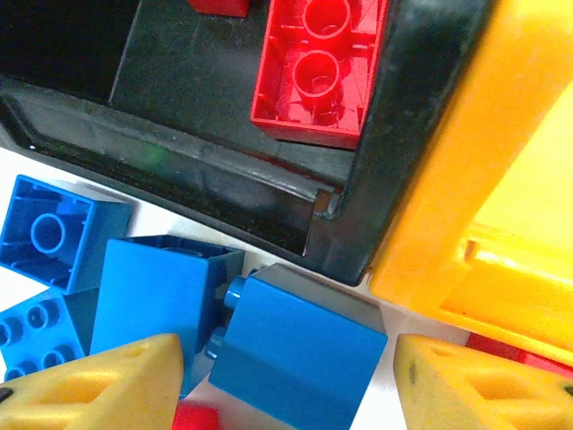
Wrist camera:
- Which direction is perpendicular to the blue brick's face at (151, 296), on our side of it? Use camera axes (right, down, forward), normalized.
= x=-0.20, y=0.01, z=-0.98
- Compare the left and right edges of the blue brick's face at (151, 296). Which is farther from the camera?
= left
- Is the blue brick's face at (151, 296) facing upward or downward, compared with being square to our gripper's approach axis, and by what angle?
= up by 25°
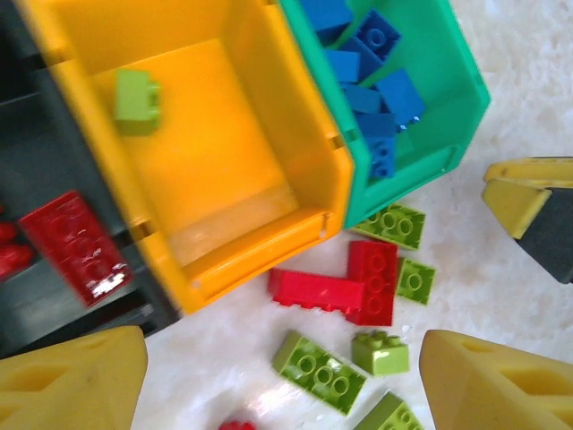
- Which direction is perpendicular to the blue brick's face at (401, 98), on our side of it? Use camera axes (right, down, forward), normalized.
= x=0.30, y=-0.07, z=-0.95
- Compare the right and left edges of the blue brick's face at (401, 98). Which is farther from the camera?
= right
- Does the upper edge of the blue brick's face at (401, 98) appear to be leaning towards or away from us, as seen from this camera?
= away
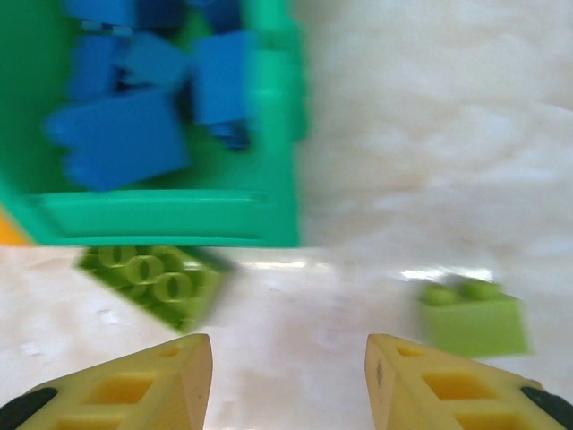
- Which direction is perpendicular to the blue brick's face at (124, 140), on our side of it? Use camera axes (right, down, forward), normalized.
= x=0.53, y=0.19, z=-0.83
